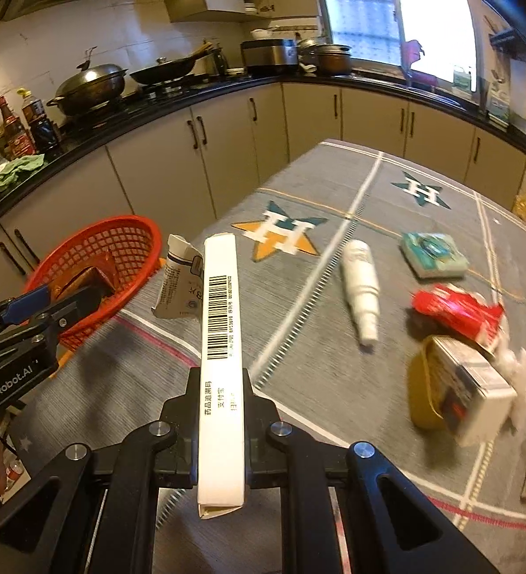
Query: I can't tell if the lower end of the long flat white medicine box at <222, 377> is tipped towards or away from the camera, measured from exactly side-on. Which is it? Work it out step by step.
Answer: Ends: lower <222, 519>; upper <220, 233>
Axis, upper to lower (right, down, forward): x=0.10, y=0.78, z=-0.61
Result: Towards.
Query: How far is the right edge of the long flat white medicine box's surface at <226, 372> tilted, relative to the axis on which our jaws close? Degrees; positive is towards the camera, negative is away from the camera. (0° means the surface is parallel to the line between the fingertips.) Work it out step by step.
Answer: Normal (right, down, forward): x=0.02, y=-0.62, z=-0.79
Line between the fingertips: x=0.98, y=0.01, z=0.18
Result: 7
